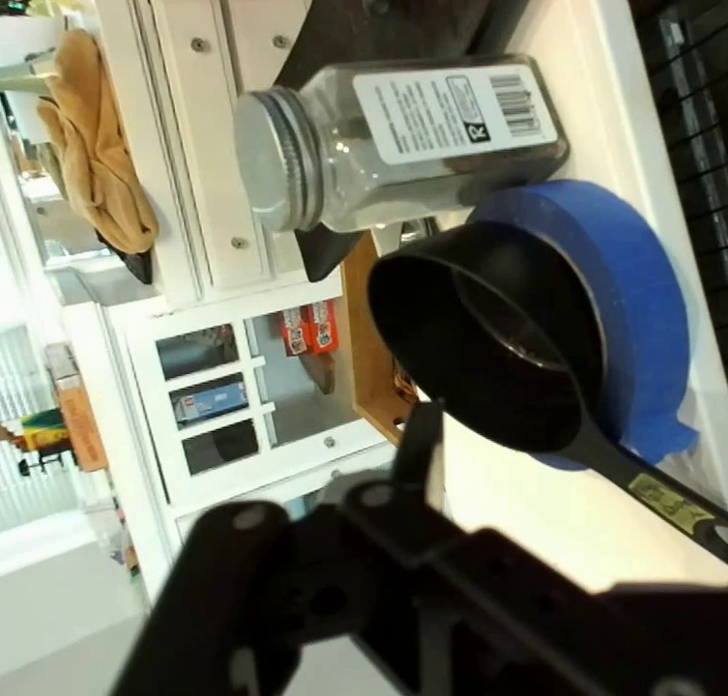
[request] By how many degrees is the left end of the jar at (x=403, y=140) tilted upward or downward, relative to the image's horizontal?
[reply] down by 13 degrees
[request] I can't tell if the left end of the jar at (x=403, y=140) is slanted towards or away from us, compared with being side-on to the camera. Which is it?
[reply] towards
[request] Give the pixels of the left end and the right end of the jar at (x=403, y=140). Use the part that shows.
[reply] (x=241, y=178) and (x=560, y=102)
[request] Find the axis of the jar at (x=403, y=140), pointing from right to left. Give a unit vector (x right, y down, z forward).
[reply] [-0.89, 0.35, -0.31]
